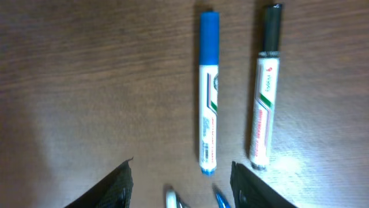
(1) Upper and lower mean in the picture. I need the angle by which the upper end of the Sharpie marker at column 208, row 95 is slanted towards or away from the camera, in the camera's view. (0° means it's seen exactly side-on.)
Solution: 15° towards.
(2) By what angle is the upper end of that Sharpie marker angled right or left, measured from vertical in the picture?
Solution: 1° right.
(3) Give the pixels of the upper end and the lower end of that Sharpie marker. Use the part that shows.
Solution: column 210, row 11 and column 207, row 175
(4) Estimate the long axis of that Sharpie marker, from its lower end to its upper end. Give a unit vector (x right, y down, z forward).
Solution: [-0.02, -0.96, -0.27]
